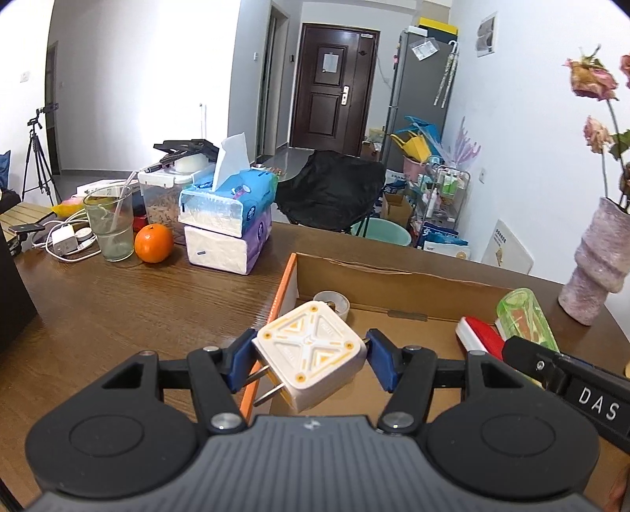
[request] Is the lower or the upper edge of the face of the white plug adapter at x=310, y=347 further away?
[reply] the upper edge
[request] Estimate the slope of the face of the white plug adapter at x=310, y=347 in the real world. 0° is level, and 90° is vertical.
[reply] 7°
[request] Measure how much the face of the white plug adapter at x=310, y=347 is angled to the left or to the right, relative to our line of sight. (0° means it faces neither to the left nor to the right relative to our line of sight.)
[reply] 0°
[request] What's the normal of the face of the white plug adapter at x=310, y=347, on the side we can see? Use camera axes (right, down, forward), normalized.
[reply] (0.01, -0.82, -0.57)
